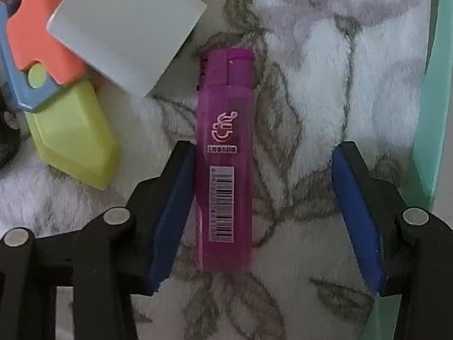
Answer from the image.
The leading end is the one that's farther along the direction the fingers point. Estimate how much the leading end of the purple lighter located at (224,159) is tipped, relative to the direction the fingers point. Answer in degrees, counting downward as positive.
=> -61
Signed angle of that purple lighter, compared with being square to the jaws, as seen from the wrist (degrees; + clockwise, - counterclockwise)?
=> -1
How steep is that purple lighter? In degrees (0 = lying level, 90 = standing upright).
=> 3°
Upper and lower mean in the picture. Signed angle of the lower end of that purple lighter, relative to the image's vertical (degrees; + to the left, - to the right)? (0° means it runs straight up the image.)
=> -1
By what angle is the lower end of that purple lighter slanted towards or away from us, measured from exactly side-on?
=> away by 2°
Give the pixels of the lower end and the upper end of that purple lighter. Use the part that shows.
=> (227,270) and (224,48)
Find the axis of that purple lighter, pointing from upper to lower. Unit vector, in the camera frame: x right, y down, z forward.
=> x=0.01, y=1.00, z=0.06
